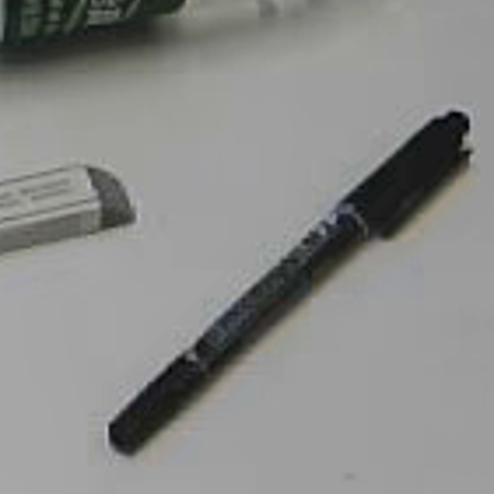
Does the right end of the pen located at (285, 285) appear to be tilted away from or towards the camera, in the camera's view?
away from the camera
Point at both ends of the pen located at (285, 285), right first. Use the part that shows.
(468, 121) and (110, 442)
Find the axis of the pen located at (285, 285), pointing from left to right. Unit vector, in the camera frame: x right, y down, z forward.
[0.63, -0.56, 0.54]
